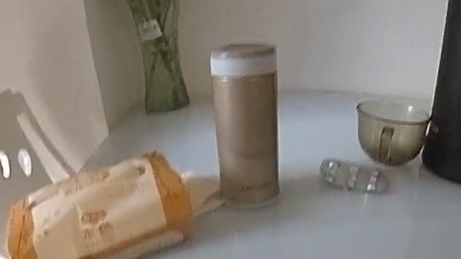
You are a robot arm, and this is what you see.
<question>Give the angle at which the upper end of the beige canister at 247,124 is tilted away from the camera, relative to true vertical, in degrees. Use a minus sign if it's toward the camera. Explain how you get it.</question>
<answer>Ends: upper 245,43; lower 250,206
Axis, lower to upper (right, down, forward): [-0.07, -0.94, -0.34]
Up: [-0.08, -0.94, -0.33]
Result: -1</answer>
